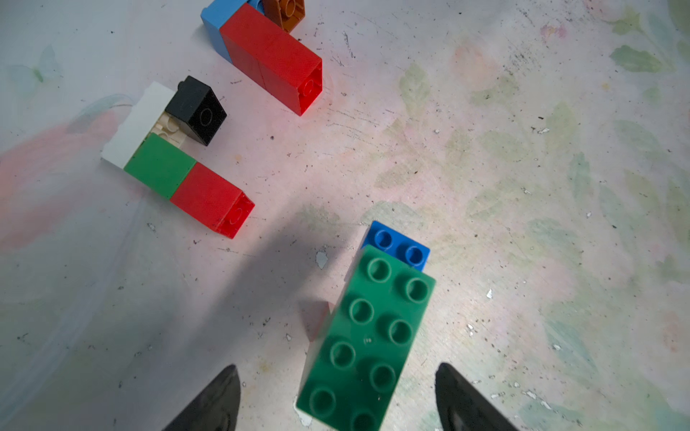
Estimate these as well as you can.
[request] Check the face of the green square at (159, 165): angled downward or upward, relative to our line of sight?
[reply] up
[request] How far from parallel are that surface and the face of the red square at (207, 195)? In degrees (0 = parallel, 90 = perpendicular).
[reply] 1 degree
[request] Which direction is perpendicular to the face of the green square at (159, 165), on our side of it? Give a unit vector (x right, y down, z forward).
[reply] x=0.07, y=-0.20, z=-0.98
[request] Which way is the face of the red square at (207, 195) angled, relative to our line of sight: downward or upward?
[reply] up
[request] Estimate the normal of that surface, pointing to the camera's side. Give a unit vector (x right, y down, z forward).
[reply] x=0.08, y=-0.19, z=-0.98
